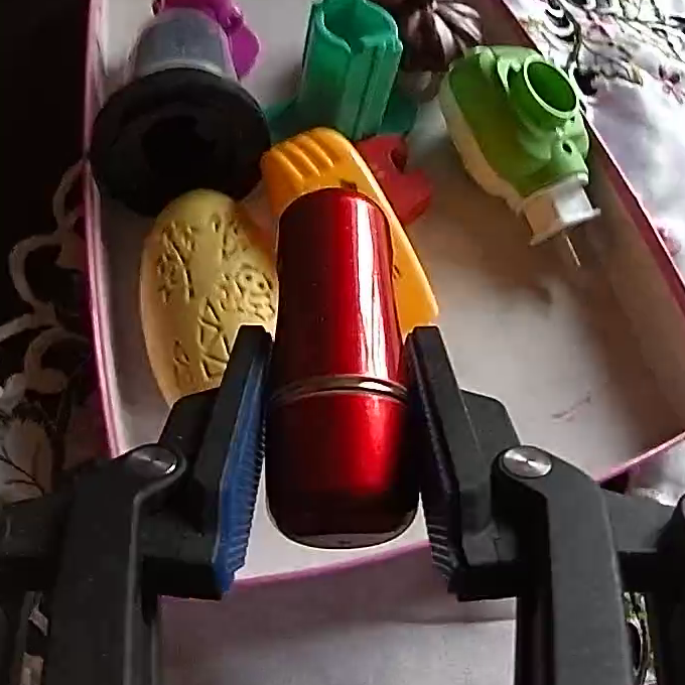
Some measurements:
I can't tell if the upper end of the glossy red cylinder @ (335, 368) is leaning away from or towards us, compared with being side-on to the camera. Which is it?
away
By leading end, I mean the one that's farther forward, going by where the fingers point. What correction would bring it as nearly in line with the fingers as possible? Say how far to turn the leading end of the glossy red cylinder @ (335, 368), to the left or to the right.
turn it right by 1°
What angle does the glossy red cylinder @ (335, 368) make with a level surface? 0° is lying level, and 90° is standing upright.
2°
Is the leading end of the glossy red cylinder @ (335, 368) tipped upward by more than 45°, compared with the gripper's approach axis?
no
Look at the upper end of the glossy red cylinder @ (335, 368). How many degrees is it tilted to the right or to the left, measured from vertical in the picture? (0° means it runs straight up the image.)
left by 1°
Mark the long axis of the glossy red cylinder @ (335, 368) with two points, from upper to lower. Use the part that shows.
(333, 186) and (337, 549)
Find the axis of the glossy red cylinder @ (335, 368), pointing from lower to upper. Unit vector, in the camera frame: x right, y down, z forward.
[-0.02, -0.90, 0.44]
